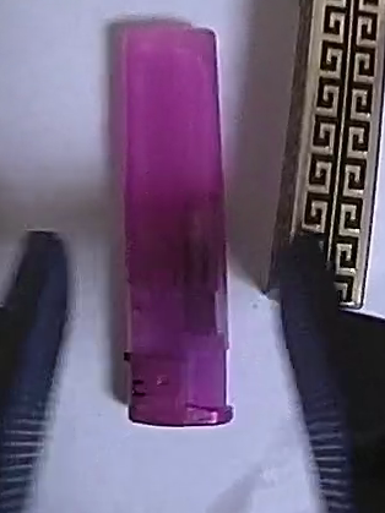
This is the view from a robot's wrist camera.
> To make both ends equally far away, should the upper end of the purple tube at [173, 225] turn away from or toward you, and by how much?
turn it 4 deg toward me
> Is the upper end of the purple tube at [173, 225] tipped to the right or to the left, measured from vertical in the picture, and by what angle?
3 deg left
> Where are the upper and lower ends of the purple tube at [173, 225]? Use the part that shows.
[163, 23] and [182, 426]
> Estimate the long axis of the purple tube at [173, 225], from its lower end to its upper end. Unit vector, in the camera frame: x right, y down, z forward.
x=-0.05, y=-1.00, z=0.02
